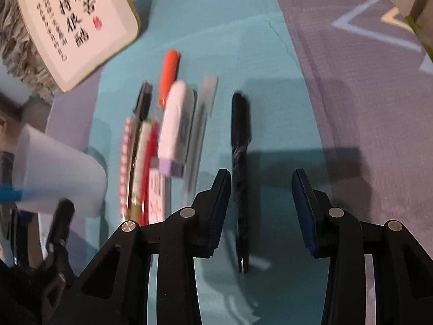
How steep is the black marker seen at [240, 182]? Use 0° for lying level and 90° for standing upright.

0°

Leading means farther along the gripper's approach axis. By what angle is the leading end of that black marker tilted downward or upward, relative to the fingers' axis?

53° up

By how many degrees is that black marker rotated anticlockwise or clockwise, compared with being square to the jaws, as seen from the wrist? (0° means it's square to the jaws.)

3° anticlockwise

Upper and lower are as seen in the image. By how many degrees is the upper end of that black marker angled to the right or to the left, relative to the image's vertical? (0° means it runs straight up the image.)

1° left

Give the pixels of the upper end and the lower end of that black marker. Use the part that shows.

[240, 91] and [243, 272]

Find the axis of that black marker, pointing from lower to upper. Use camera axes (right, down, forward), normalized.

[0.03, -0.98, 0.19]

